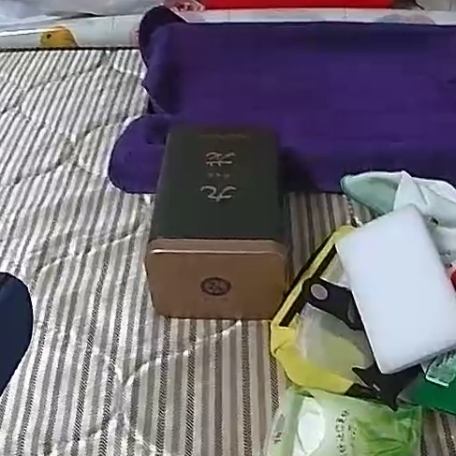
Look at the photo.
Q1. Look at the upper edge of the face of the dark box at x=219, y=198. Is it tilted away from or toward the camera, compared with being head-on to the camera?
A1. away

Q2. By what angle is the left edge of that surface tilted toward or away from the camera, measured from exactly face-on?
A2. away by 3°

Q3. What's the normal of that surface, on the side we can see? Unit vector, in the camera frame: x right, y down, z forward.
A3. (-0.03, -0.68, -0.73)

